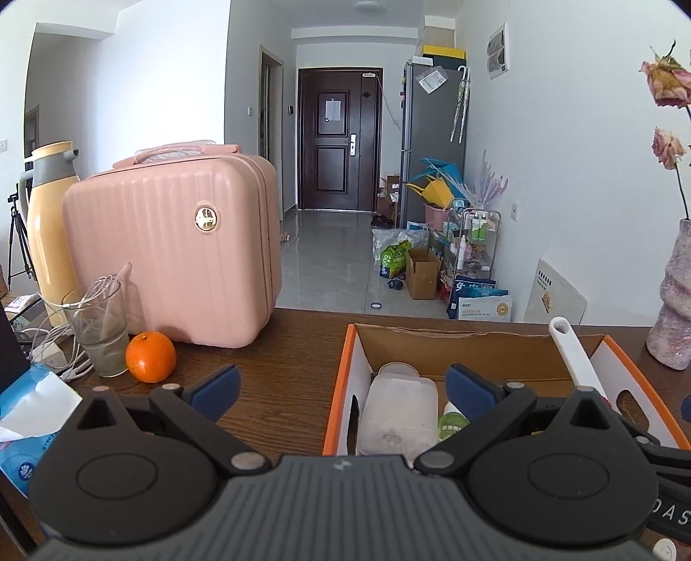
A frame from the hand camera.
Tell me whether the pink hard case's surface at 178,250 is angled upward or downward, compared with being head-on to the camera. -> downward
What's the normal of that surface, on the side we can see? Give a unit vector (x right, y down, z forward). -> x=-0.03, y=0.42, z=-0.91
